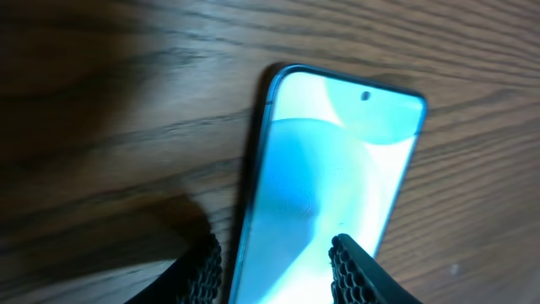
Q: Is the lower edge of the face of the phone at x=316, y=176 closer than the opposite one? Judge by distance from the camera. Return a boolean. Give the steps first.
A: Normal (right, down, forward): (0.42, 0.34, -0.84)
Result: False
